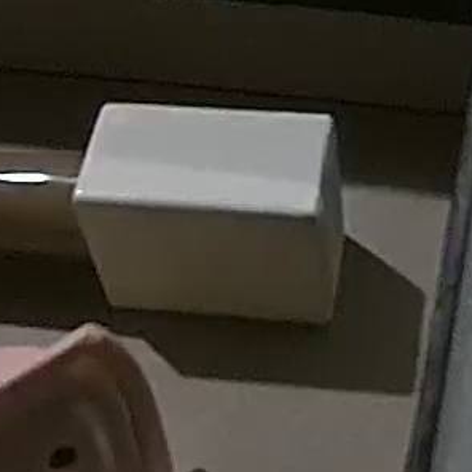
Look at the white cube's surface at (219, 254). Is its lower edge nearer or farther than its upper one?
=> Farther.
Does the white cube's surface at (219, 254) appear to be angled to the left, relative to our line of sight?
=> Yes.
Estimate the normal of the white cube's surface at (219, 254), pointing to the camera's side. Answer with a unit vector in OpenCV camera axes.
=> x=-0.18, y=0.76, z=-0.63
